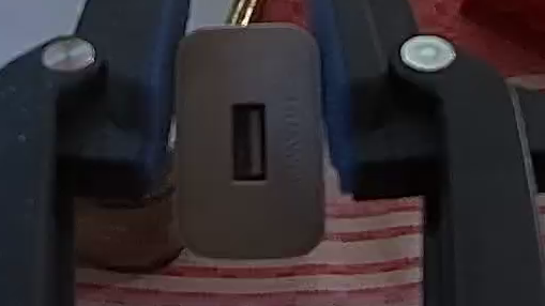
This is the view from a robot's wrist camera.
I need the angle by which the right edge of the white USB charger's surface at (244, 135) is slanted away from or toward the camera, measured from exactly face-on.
toward the camera by 2°
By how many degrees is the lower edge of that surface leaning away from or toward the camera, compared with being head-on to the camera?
toward the camera by 4°
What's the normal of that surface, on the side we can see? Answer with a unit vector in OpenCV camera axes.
x=0.00, y=-0.04, z=-1.00
